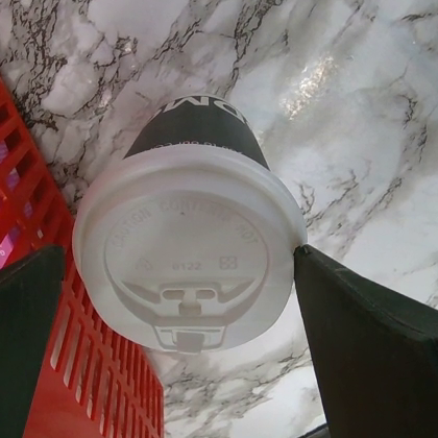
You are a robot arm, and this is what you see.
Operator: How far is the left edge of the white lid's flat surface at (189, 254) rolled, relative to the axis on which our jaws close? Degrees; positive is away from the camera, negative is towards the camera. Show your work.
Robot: Normal (right, down, forward): x=0.02, y=0.57, z=-0.82
Line between the fingertips: x=1.00, y=-0.01, z=0.06
Result: 2
